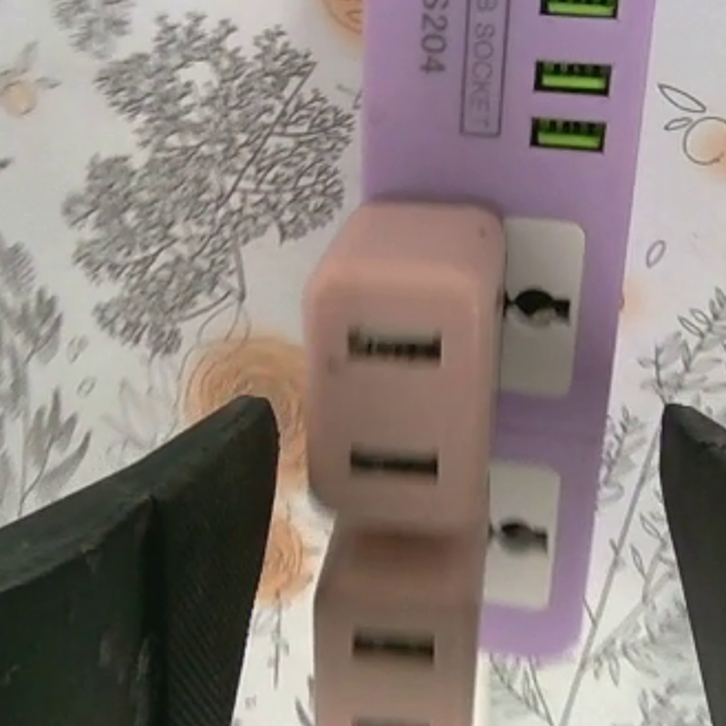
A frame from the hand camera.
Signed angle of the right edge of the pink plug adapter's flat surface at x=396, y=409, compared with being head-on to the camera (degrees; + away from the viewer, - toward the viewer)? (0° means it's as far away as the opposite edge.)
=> -8
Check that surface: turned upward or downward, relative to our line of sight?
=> downward
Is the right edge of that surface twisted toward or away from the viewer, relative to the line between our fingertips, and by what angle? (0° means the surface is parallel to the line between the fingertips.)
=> 3° toward the viewer
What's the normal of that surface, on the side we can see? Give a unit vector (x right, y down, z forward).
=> [-0.17, 0.39, -0.91]
